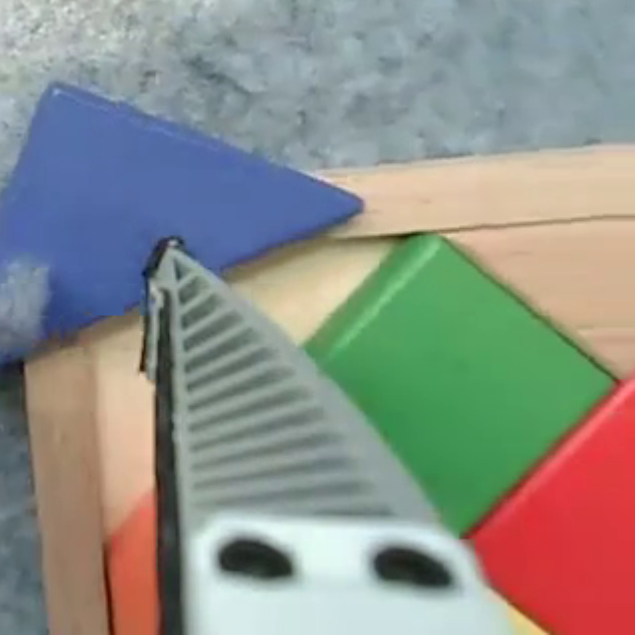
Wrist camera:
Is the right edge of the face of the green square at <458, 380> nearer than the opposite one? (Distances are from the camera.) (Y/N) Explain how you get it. Normal (right, down, forward): x=0.25, y=0.26, z=-0.93
Result: N
